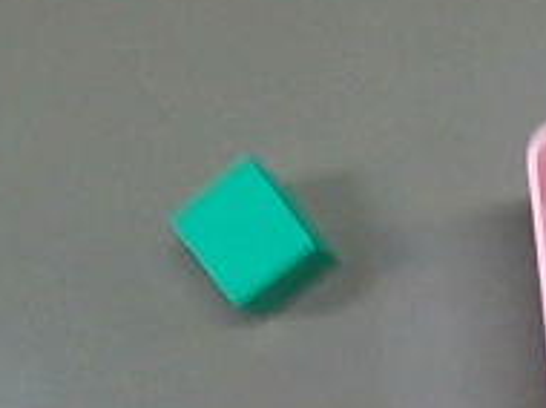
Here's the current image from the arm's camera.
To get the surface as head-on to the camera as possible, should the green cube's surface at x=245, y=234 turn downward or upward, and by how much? Turn it 8 deg down
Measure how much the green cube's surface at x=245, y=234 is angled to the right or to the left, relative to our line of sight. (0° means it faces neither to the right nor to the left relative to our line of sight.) 19 deg left
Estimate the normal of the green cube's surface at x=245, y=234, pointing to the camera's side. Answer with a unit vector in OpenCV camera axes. [-0.30, -0.15, -0.94]
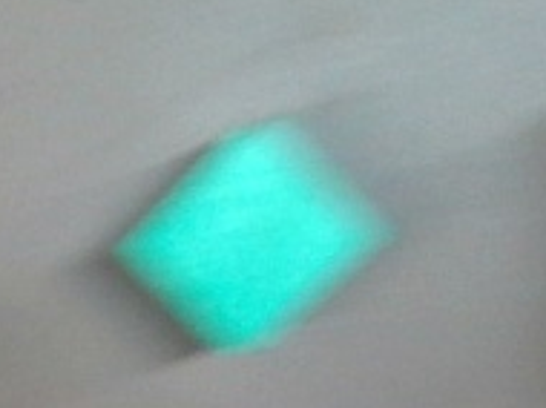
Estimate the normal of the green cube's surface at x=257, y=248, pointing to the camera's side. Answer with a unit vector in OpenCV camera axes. [0.16, -0.02, -0.99]
